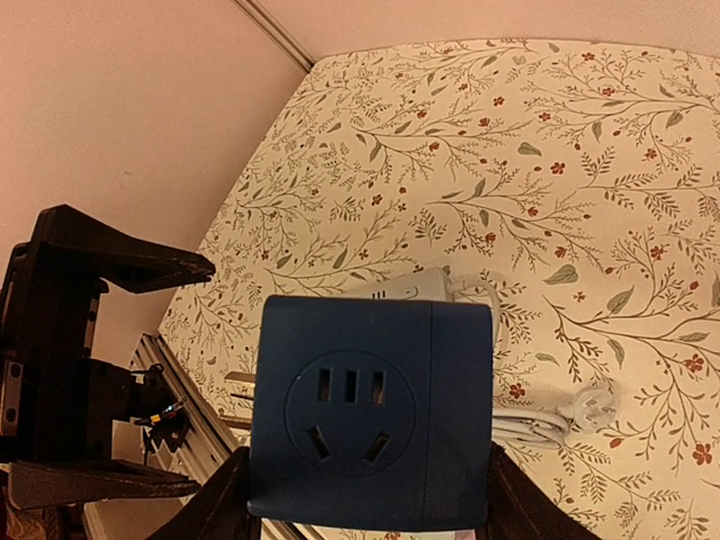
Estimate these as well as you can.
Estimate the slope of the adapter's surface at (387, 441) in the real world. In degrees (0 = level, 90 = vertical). 32°
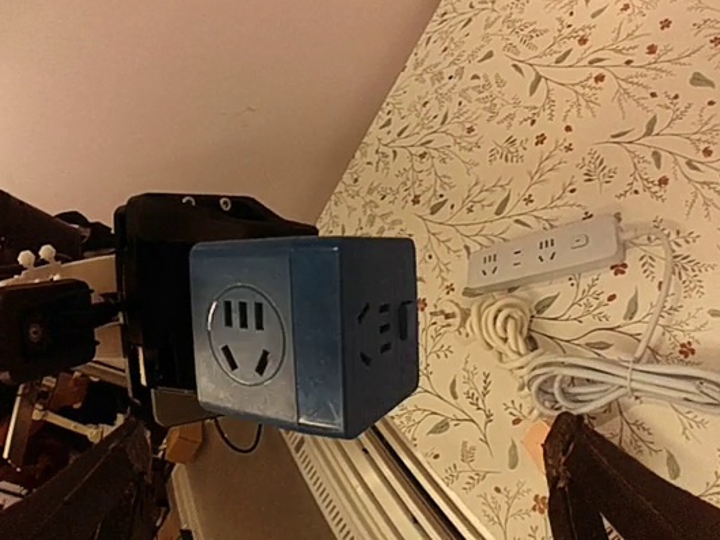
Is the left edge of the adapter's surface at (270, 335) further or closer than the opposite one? further
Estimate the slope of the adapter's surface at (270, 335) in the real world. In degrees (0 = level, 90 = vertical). 34°
